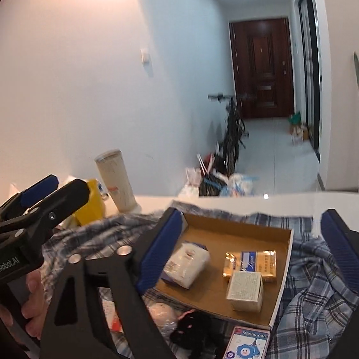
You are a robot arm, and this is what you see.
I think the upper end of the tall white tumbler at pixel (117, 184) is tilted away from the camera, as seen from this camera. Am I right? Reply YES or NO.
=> NO
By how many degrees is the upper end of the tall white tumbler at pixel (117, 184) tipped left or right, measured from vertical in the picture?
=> 21° left.
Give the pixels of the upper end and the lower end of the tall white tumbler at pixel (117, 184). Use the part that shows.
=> (107, 151) and (131, 216)
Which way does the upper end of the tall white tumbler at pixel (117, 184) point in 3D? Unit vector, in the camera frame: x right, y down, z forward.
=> x=-0.21, y=-0.86, z=-0.46
